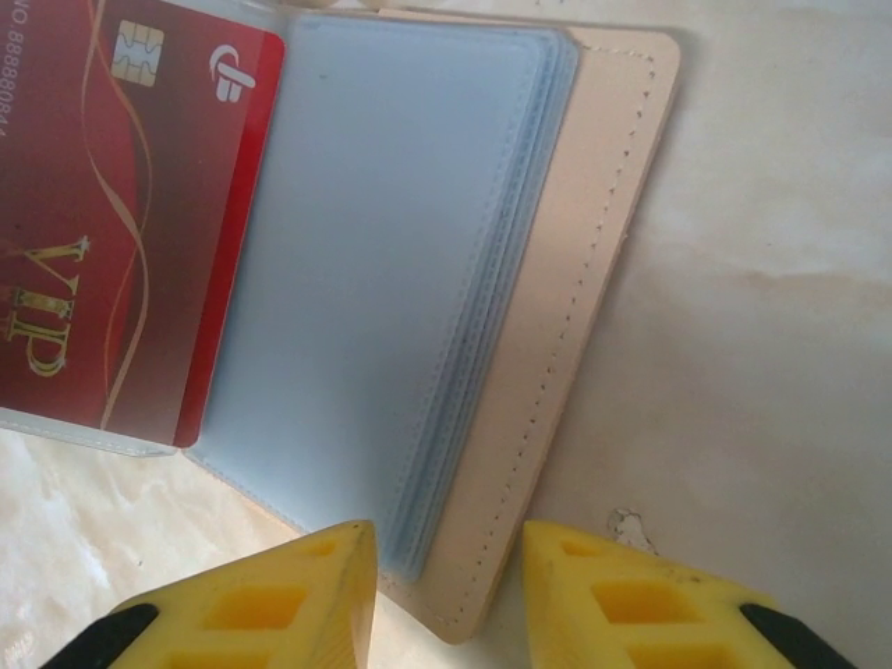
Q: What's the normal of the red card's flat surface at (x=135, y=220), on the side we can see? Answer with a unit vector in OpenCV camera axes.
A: [0.13, 0.13, -0.98]
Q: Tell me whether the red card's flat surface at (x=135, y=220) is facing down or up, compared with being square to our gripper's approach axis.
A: up
